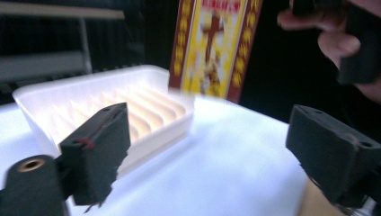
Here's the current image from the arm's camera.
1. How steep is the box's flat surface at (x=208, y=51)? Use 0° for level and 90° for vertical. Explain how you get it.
Normal (right, down, forward): [-0.14, 0.26, -0.96]
Up: [0.11, -0.89, -0.45]
Result: 79°
